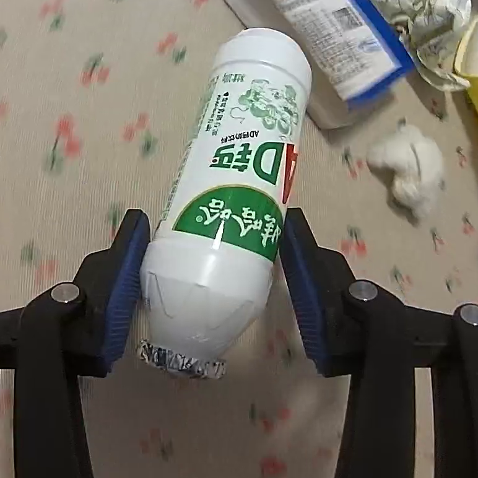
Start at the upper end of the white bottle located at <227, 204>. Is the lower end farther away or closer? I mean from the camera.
Closer
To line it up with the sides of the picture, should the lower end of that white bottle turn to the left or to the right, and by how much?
Turn it to the right by 17°
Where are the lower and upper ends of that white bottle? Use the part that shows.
<173, 374> and <276, 30>
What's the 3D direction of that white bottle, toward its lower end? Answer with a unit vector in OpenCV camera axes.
[-0.25, 0.92, -0.29]
